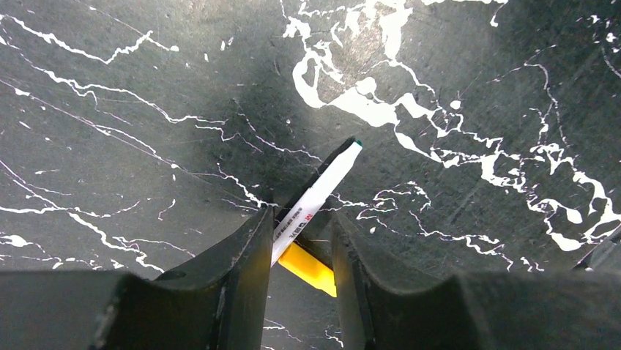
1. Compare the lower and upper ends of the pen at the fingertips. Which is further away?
Lower.
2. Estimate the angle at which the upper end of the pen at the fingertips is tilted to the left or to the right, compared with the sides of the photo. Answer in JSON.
{"direction": "right", "degrees": 39}
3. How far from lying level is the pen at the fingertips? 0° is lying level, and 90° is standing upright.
3 degrees.
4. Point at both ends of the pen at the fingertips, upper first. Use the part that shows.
[359, 142] and [265, 259]
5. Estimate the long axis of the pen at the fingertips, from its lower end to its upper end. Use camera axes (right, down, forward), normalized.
x=0.61, y=-0.77, z=-0.19
